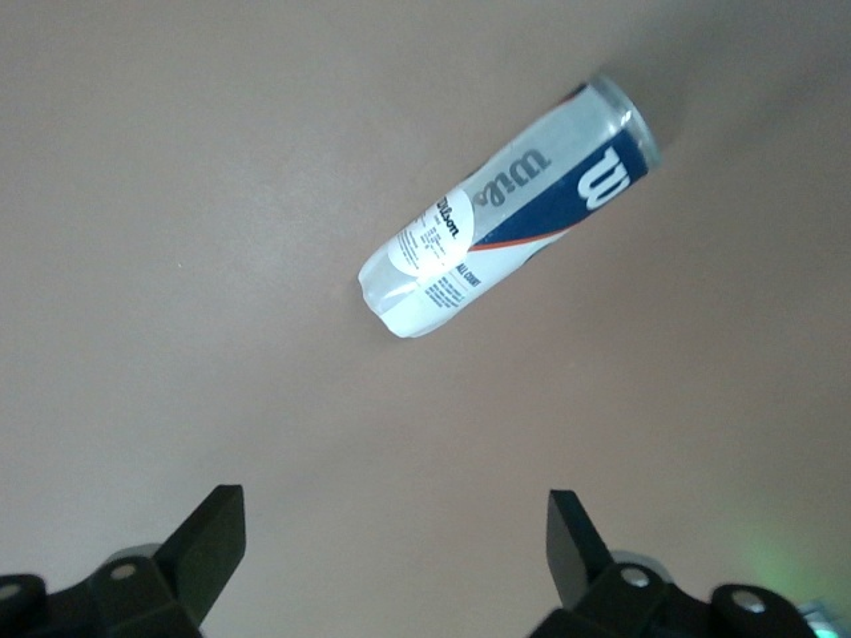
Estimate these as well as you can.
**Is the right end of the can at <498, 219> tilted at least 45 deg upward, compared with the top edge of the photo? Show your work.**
Ends: right <640, 114>; left <373, 312>
Result: nope

